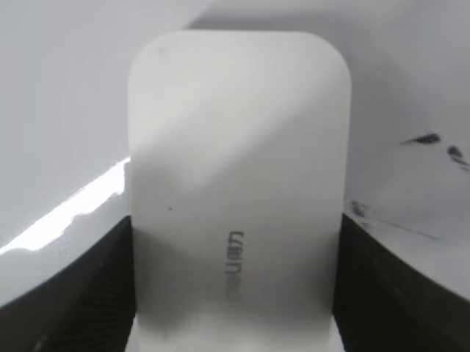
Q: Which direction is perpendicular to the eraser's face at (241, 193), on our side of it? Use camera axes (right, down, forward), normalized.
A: [-0.02, 0.16, -0.99]
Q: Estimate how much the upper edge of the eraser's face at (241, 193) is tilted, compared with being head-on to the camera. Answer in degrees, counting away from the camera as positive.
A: -12
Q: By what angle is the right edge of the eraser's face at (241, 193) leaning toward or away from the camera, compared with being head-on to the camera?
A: 0°
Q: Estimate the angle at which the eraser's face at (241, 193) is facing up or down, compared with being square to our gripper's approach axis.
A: Up by 17°
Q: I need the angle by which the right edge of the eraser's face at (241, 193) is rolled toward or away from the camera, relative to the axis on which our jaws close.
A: Toward by 3°
